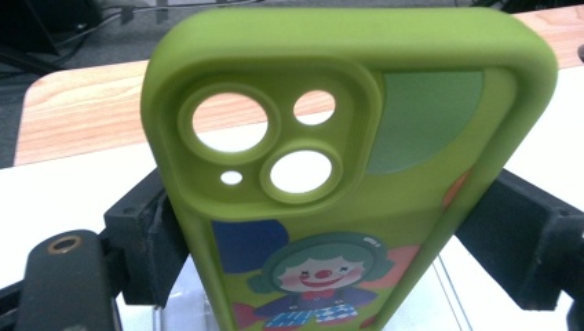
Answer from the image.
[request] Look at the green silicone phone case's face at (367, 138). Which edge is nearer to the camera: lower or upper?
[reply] Upper
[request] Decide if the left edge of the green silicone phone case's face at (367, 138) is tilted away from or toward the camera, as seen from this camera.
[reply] Toward
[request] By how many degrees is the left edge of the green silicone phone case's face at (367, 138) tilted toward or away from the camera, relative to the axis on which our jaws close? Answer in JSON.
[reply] {"direction": "toward", "degrees": 6}
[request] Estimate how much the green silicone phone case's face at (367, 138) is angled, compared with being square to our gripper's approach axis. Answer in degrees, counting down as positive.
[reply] 23
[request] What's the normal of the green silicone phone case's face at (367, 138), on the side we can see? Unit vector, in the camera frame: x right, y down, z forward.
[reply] (0.11, 0.64, -0.76)
